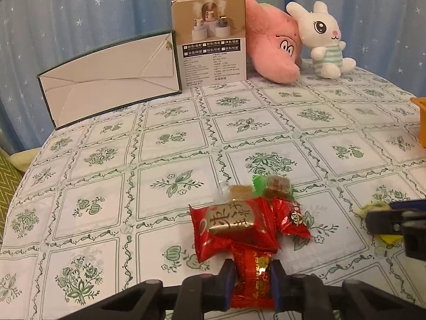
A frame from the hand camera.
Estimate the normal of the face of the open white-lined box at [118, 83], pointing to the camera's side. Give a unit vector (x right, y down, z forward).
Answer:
[0.18, 0.50, -0.85]
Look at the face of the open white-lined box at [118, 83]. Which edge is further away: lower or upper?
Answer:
The lower edge
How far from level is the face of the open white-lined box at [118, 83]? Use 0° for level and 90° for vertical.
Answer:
85 degrees
